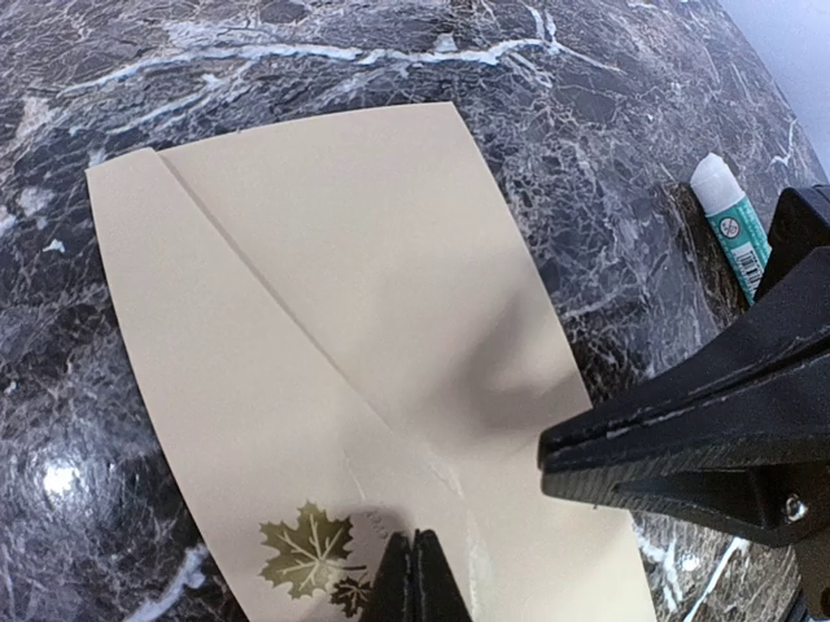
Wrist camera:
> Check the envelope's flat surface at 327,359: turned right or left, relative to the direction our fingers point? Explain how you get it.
Normal (right, down, forward): (0.36, -0.23, -0.90)
Fingers: (-0.02, -0.40, 0.92)
Result: right
